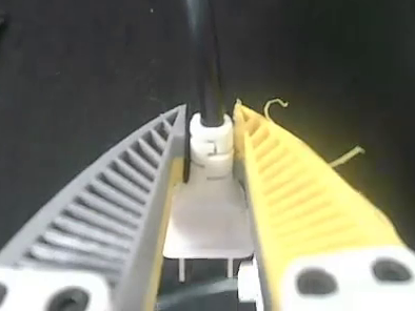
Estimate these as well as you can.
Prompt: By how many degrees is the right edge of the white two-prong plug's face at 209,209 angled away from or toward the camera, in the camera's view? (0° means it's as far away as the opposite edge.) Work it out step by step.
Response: Normal (right, down, forward): x=-0.03, y=0.42, z=-0.91
Result: 2 degrees toward the camera

